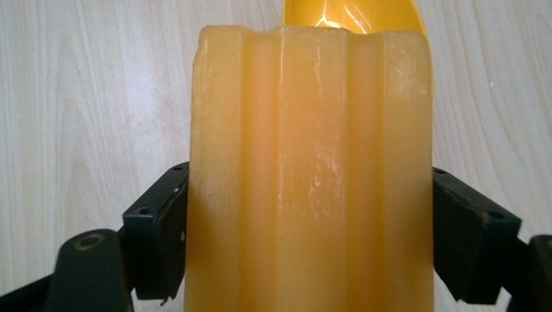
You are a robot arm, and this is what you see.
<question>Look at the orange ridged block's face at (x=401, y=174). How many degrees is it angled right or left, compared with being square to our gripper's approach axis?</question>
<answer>1 deg left.</answer>
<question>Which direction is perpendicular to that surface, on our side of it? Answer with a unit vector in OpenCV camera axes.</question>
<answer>[0.00, -0.03, -1.00]</answer>
